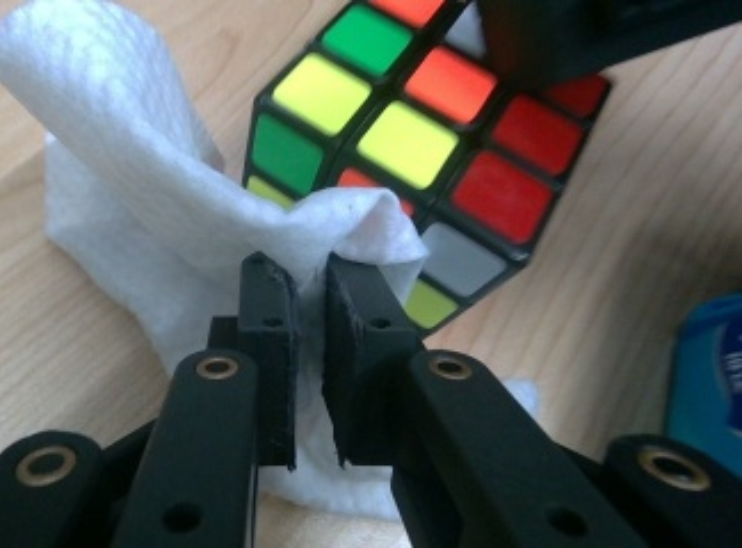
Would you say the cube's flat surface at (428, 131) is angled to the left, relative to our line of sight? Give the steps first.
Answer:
Normal (right, down, forward): x=0.30, y=-0.40, z=-0.87
Result: no
